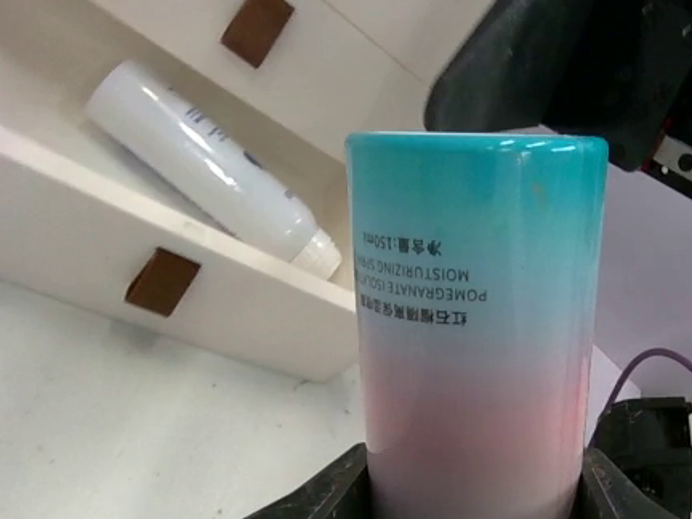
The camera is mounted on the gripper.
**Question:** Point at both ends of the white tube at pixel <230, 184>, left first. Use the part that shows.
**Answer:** <104, 79> and <334, 271>

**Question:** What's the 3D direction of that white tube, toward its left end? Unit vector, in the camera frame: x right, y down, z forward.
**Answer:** [-0.75, -0.64, -0.17]

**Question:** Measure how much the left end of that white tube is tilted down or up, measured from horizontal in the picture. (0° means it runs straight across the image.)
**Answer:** 40° up

